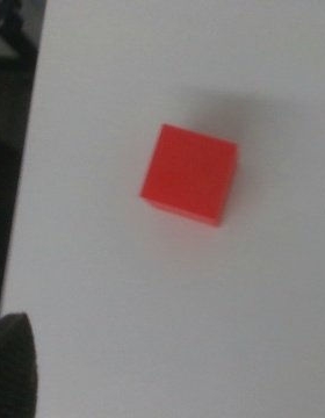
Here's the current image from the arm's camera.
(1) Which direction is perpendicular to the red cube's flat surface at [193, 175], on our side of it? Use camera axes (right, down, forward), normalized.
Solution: [-0.16, -0.17, -0.97]
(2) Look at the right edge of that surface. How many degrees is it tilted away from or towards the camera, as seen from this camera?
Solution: Towards by 6 deg
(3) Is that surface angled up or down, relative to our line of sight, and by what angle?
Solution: Up by 14 deg
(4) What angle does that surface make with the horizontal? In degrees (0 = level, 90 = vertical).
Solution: 1 deg
